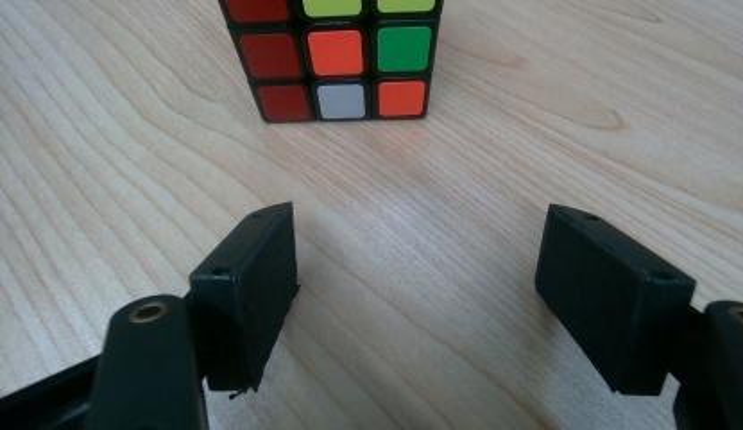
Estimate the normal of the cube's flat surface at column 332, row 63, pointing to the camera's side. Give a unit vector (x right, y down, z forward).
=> (0.02, 0.86, -0.51)
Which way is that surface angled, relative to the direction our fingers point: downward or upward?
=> down
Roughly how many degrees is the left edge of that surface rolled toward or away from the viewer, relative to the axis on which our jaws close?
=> toward by 2 degrees
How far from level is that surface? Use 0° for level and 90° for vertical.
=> 89 degrees
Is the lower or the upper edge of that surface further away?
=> lower
